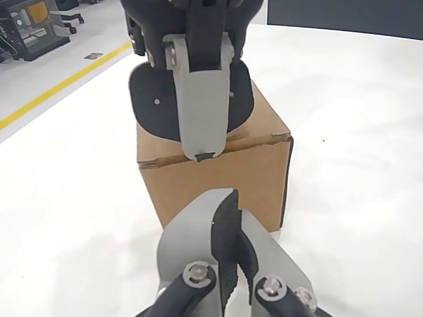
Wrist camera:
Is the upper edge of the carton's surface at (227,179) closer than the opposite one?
Yes.

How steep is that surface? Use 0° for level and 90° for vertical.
86°.

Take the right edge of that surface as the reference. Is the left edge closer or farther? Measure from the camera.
Closer.

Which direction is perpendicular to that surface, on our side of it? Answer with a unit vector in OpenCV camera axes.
x=0.12, y=0.55, z=-0.83

